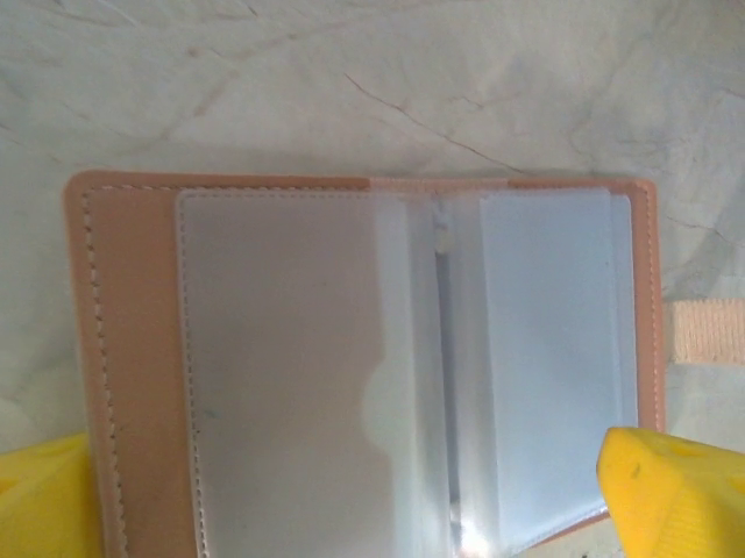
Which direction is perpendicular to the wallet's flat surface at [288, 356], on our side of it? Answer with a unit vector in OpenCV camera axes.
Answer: [0.37, 0.03, -0.93]
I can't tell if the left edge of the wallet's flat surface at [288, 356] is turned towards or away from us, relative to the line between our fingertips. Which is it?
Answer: towards
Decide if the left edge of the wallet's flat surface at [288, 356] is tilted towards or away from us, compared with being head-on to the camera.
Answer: towards
